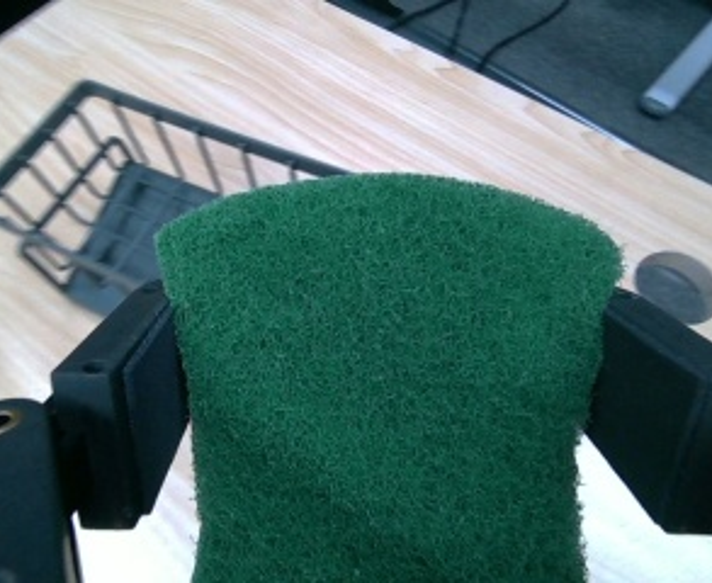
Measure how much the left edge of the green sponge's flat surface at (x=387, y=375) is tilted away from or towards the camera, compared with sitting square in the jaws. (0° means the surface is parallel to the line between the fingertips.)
0 degrees
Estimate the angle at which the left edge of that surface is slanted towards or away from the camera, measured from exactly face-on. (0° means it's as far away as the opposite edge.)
6 degrees towards
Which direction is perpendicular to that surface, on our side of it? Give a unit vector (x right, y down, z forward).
x=0.04, y=-0.07, z=-1.00
